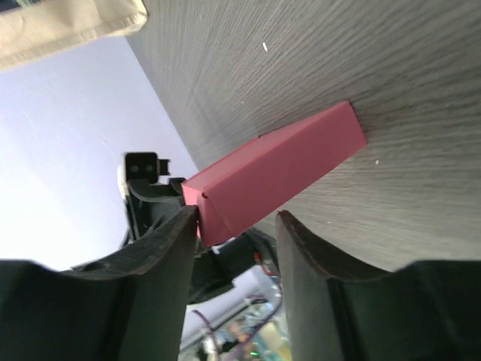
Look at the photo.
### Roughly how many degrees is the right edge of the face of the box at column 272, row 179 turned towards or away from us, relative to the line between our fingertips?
Away from us by 12 degrees.

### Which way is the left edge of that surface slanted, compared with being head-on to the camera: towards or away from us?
Towards us.

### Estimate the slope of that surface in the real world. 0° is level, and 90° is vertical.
85 degrees.

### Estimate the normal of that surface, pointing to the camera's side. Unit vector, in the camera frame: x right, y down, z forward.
x=0.21, y=0.08, z=-0.97

